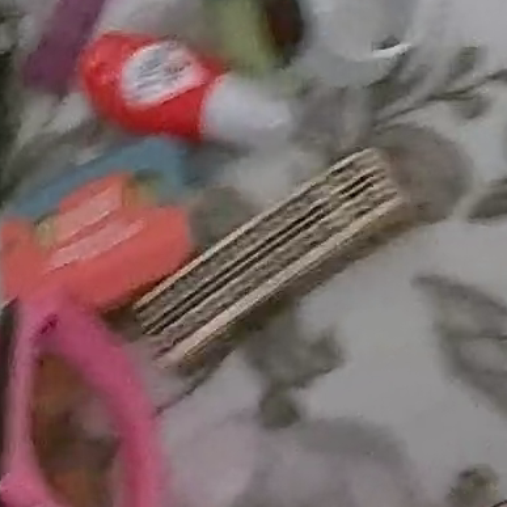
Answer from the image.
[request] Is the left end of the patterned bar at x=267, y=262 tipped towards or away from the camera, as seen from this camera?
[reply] away
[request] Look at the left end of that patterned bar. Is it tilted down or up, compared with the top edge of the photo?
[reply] down
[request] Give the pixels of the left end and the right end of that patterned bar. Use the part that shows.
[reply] x=142, y=355 and x=398, y=173
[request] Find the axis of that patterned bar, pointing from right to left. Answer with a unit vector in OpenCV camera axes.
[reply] [-0.82, 0.54, 0.21]
